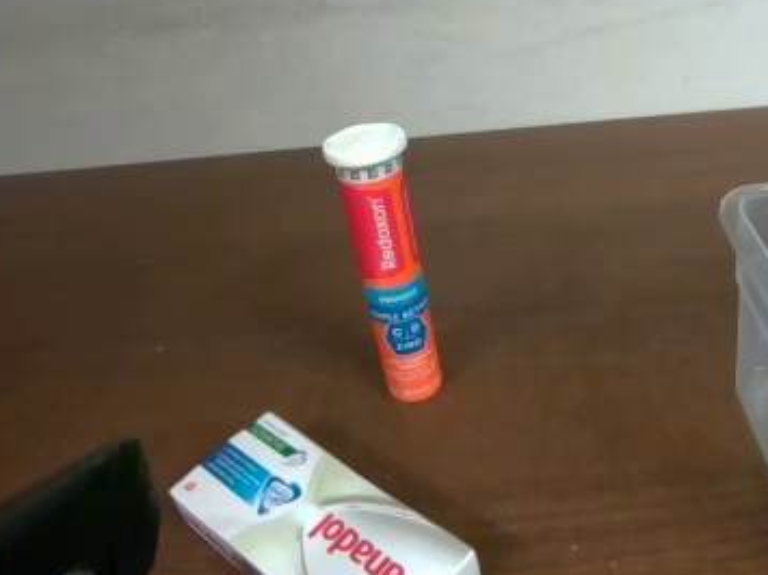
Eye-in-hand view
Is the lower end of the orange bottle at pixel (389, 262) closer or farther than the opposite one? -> farther
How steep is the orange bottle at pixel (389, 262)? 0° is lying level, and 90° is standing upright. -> 86°
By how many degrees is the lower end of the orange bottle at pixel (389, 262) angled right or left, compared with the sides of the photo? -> right by 13°
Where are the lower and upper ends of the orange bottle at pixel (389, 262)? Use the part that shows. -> (421, 400) and (358, 125)
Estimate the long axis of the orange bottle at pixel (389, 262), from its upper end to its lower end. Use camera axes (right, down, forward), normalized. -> [0.19, 0.77, 0.61]
